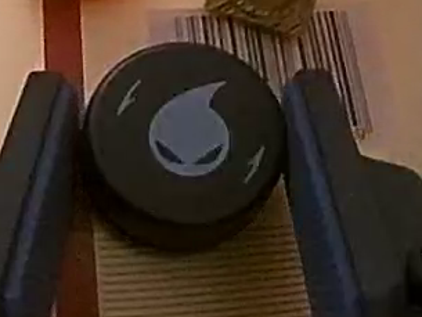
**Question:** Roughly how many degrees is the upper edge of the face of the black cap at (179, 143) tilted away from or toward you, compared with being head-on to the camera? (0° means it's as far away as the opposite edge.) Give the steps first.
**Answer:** Normal (right, down, forward): (0.06, -0.19, -0.98)
Result: Away by 12 degrees

